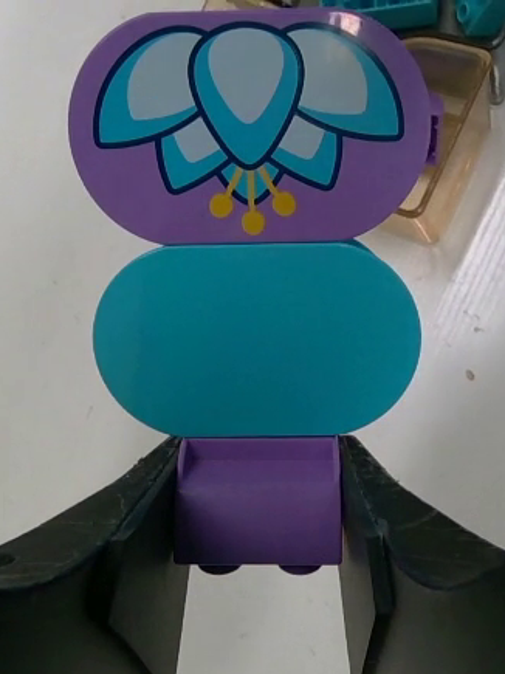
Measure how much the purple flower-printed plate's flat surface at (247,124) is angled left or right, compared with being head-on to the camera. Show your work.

Normal (right, down, forward): [-0.06, 0.24, -0.97]
Result: 4 degrees left

